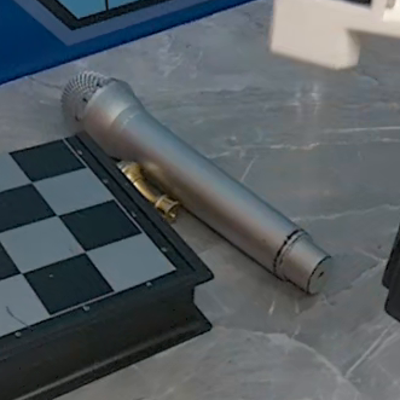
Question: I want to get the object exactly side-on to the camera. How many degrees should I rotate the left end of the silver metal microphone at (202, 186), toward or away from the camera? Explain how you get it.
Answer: Ends: left (69, 81); right (326, 284)
Axis, right to left (right, down, forward): (-0.67, -0.50, 0.54)
Result: turn it 34 deg toward the camera

